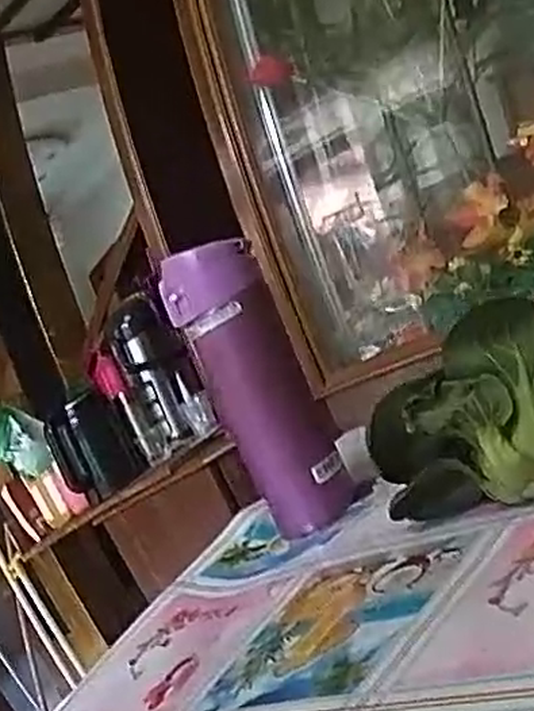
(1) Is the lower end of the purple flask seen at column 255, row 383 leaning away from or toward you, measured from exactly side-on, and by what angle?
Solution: 3° away
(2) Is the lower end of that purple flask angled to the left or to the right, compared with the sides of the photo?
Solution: Right
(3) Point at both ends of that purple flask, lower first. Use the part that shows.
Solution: column 325, row 526 and column 194, row 239
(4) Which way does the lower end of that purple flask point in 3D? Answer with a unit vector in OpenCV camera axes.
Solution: [0.45, 0.89, 0.03]
